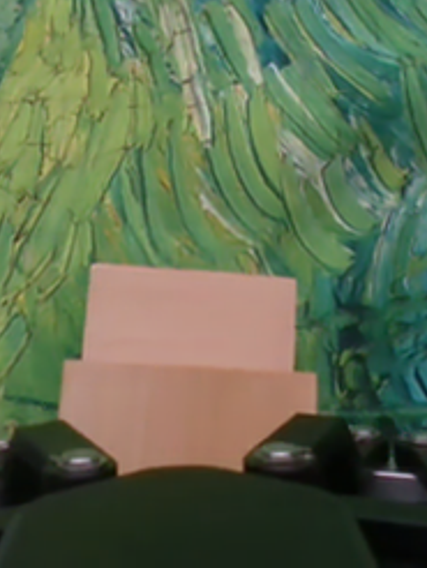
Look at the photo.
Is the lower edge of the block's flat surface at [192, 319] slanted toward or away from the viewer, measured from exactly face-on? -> toward
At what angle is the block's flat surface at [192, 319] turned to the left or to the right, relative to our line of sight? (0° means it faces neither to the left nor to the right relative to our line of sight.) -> 4° right
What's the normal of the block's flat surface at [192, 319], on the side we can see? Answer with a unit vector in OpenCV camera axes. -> [0.09, -0.23, -0.97]
